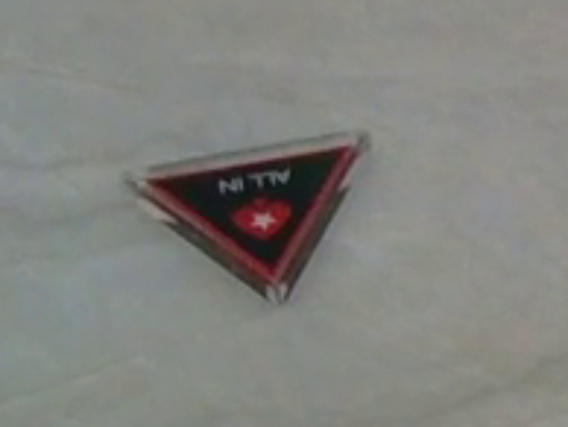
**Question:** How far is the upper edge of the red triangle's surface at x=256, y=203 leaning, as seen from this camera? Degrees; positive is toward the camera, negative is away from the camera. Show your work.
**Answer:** Normal (right, down, forward): [-0.15, -0.69, -0.71]
Result: -45

